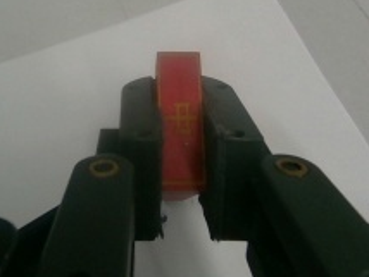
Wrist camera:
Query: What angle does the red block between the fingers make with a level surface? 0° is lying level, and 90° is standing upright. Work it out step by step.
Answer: Ends: lower x=185, y=200; upper x=177, y=51
Axis, upper to lower (right, down, forward): [0.05, 0.97, -0.25]
Up: [0.07, -0.29, -0.96]
Result: 2°
